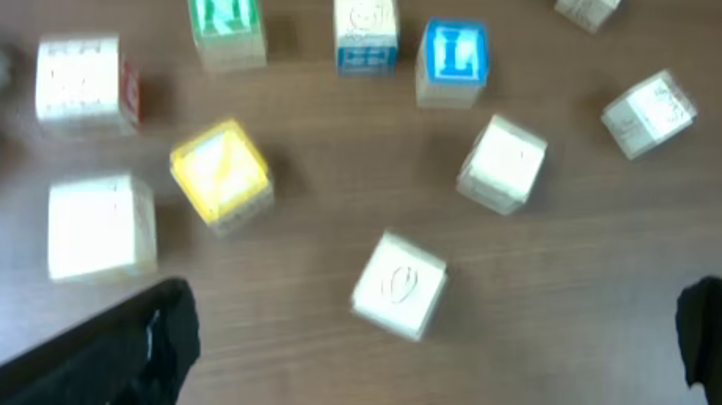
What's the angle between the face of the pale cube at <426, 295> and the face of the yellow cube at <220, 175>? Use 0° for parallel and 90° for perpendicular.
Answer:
6°.
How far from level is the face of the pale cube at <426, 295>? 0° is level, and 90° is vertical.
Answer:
5°.
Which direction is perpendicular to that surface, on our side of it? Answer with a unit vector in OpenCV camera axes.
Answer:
[-0.02, -0.22, -0.98]
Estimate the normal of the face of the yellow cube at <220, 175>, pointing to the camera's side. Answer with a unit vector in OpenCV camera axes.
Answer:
[0.07, -0.17, -0.98]
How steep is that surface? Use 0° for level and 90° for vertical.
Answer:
4°.
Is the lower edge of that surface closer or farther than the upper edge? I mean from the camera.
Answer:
Closer.
